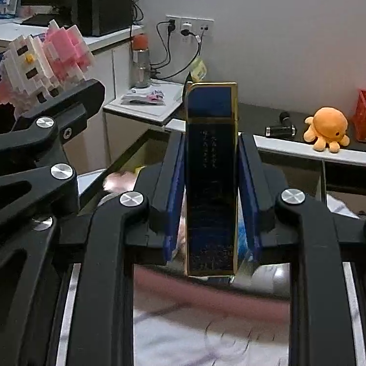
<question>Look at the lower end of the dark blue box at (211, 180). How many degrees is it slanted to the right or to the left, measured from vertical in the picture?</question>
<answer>1 degree to the left</answer>
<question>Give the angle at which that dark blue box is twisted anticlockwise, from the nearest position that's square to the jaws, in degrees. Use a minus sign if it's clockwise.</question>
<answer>-1</answer>
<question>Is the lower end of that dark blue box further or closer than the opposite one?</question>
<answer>Further</answer>
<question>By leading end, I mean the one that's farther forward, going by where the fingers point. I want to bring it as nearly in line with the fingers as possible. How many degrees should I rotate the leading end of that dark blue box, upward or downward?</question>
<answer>Turn it 62 degrees downward</answer>
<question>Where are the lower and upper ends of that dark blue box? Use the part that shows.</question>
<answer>(210, 277) and (212, 82)</answer>
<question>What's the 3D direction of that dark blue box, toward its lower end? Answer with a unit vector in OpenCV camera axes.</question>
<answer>[-0.01, 0.99, 0.16]</answer>
